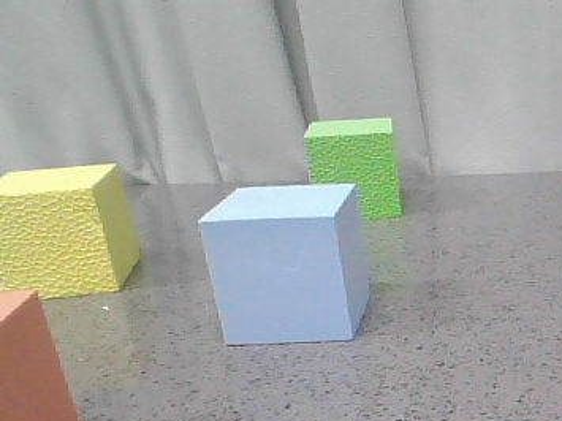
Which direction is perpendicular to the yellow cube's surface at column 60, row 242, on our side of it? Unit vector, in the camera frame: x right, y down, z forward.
[-0.02, 0.26, -0.96]
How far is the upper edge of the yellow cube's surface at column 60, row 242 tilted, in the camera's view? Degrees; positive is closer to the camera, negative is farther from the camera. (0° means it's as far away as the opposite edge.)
19
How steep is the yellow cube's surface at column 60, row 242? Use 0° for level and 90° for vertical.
89°
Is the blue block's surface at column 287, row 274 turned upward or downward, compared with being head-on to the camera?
Down
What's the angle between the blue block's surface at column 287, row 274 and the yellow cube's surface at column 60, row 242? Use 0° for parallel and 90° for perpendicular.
12°
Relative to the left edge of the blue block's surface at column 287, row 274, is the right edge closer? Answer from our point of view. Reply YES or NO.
YES
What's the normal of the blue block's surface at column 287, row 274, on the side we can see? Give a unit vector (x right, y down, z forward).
[-0.23, 0.28, -0.93]
